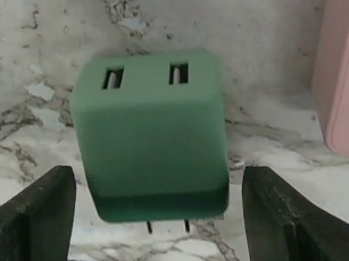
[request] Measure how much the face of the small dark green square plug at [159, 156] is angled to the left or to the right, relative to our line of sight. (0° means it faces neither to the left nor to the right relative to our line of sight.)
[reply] to the left by 3°
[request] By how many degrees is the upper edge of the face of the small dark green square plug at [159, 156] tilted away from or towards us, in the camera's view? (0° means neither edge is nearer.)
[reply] towards us by 36°
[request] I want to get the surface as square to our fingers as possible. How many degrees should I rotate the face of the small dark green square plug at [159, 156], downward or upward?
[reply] turn it downward by 18°
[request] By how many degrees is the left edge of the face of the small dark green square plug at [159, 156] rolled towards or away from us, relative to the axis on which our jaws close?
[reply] away from us by 1°
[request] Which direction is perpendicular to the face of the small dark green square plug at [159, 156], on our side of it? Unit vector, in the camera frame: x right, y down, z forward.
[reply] x=-0.01, y=0.55, z=-0.83
